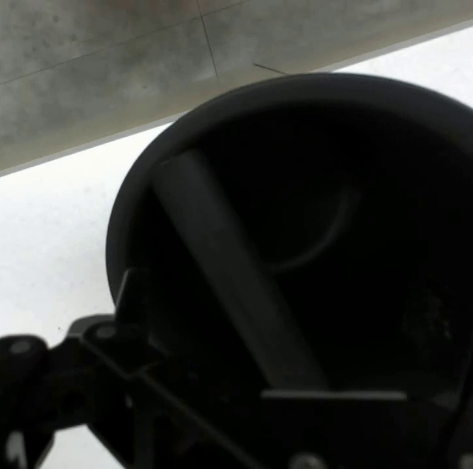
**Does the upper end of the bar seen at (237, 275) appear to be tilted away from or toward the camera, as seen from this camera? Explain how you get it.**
Ends: upper (172, 157); lower (308, 401)
Axis, lower to upper (right, down, forward): [-0.47, -0.85, -0.23]
Result: Toward.

